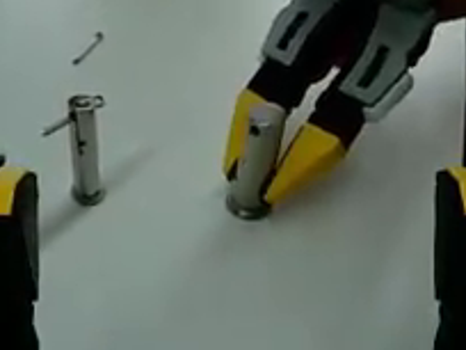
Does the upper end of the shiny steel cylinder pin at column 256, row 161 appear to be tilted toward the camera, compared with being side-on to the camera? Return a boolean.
True
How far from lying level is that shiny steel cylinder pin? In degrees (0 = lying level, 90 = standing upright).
85°.
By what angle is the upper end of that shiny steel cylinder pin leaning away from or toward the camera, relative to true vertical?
3° away.
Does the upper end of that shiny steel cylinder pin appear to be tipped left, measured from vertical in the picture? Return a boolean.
False
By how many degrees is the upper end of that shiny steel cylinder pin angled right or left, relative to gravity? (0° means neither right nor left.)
4° right.
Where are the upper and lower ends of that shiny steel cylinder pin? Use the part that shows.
column 272, row 105 and column 240, row 218
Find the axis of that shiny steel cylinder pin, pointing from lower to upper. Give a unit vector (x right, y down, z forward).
[0.19, -0.74, -0.64]
